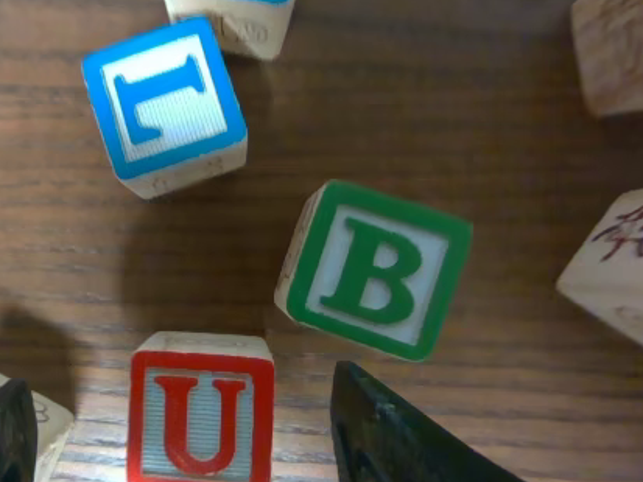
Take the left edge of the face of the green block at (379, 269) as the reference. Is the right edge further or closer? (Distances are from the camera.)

Further

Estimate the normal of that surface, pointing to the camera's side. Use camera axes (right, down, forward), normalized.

(0.16, -0.06, -0.99)

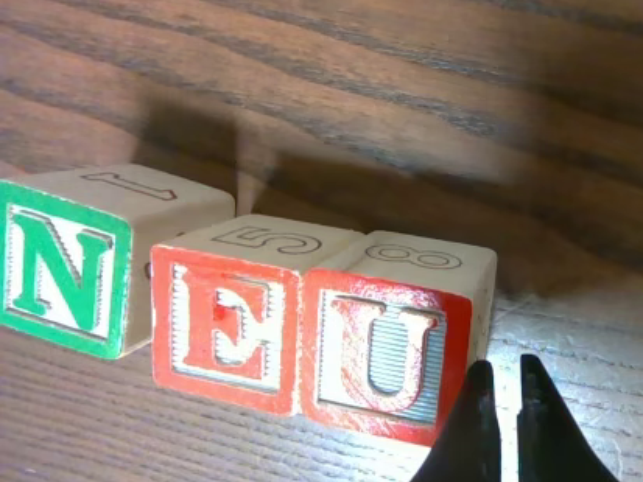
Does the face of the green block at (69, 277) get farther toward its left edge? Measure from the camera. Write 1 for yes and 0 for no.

1

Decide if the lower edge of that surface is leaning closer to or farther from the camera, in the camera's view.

Farther

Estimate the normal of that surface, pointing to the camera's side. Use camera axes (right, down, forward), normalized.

(-0.44, 0.22, -0.87)

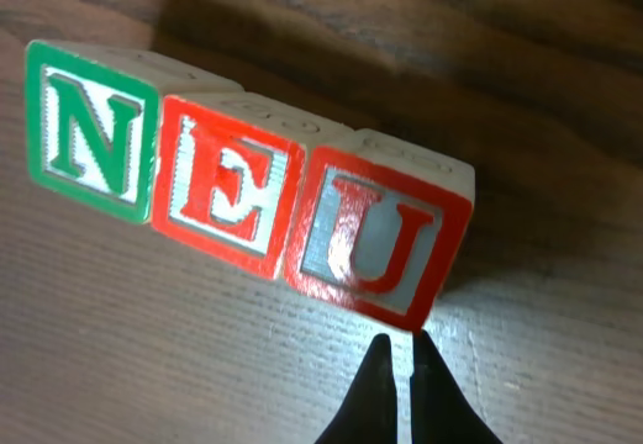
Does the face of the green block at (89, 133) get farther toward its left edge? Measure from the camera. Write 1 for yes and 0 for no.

1

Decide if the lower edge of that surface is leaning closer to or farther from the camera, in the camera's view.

Farther

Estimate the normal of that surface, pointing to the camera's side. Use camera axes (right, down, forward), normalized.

(-0.36, 0.29, -0.89)

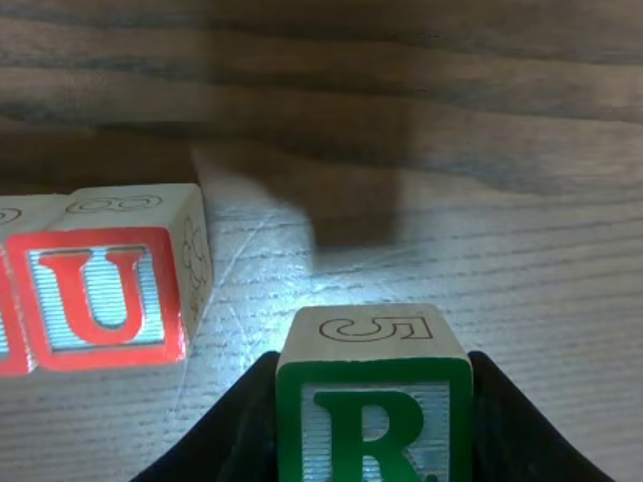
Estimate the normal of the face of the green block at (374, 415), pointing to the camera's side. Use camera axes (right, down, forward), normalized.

(-0.06, 0.12, -0.99)

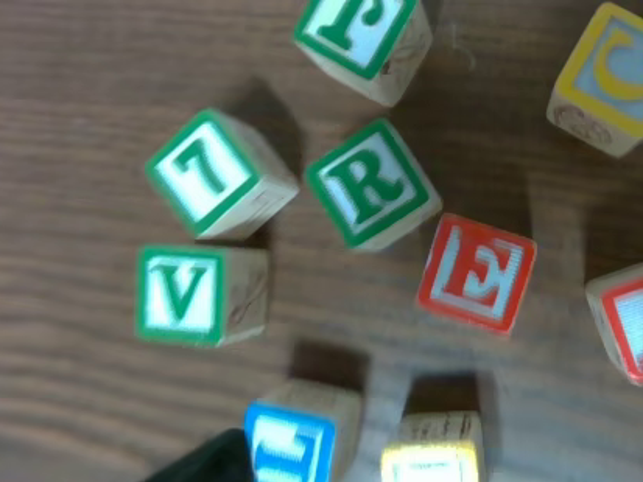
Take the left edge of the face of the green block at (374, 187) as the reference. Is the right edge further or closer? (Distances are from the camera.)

Closer

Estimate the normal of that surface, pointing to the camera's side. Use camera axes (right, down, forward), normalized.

(-0.35, -0.03, -0.94)

